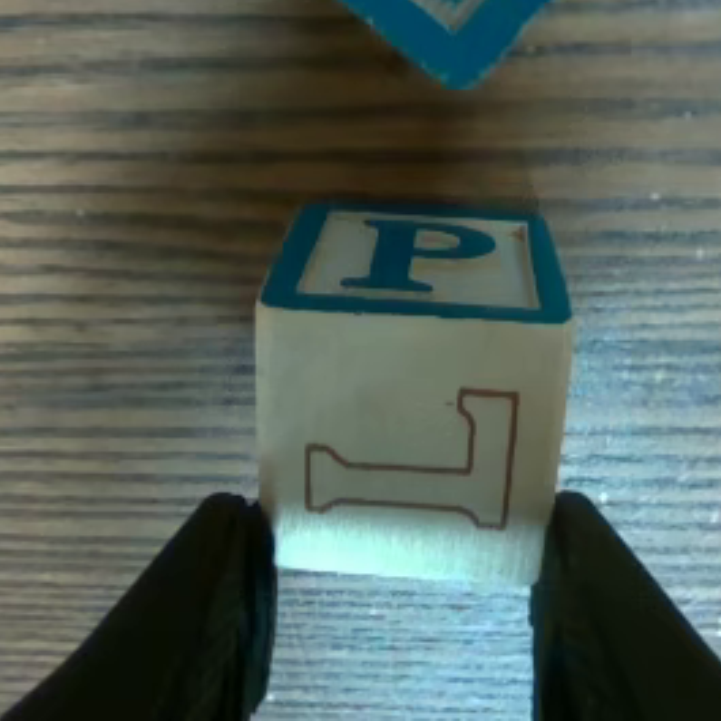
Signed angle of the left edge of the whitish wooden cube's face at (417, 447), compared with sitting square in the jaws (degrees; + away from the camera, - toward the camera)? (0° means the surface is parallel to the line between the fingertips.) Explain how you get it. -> Normal (right, down, forward): (-0.12, 0.36, -0.93)
Line between the fingertips: (1.00, 0.01, -0.01)
Result: 6
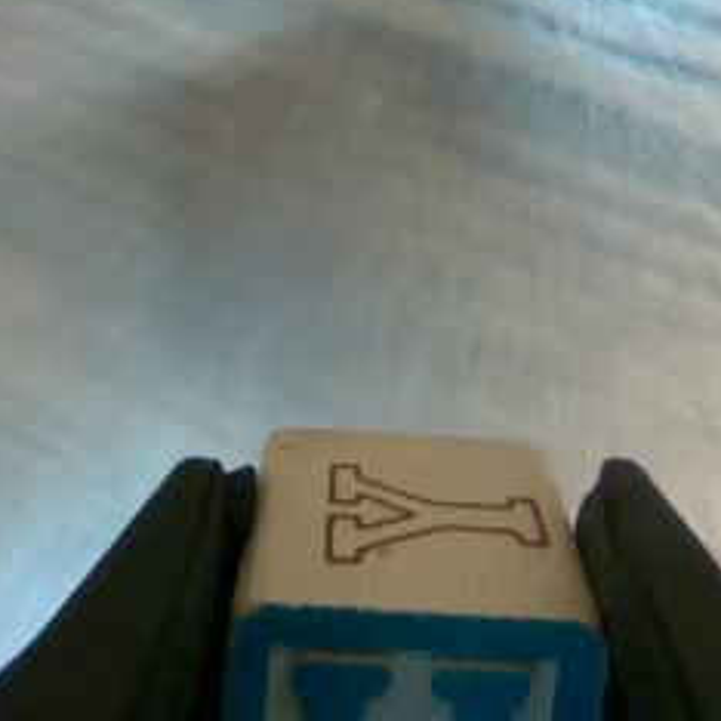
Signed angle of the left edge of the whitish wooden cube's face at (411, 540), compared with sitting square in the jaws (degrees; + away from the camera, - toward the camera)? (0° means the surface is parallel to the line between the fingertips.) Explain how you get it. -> Normal (right, down, forward): (0.04, -0.91, -0.40)
Line between the fingertips: (1.00, 0.01, -0.02)
Result: -2
